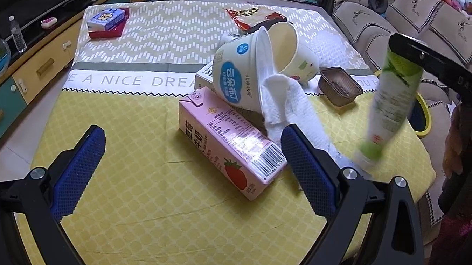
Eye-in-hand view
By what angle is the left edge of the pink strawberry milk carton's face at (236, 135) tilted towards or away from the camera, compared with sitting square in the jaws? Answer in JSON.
{"direction": "away", "degrees": 1}
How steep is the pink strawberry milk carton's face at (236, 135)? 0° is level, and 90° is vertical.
1 deg
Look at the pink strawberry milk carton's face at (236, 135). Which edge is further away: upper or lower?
upper
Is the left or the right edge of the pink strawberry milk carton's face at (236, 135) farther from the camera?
right
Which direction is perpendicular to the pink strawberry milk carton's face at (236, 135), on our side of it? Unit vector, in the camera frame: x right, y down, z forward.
(0.15, -0.58, -0.80)
